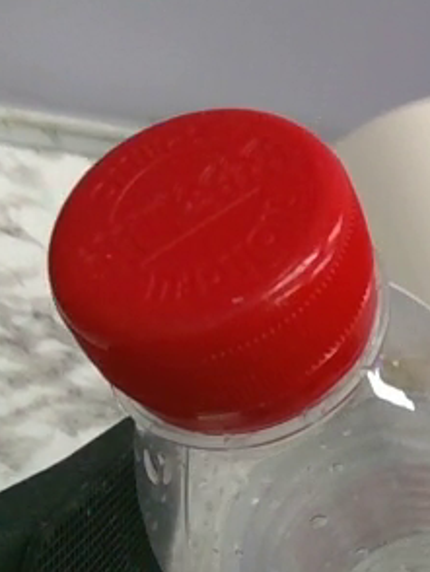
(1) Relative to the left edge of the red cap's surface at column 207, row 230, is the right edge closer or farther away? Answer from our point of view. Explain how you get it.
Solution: Normal (right, down, forward): (-0.27, -0.54, -0.80)
Result: Closer
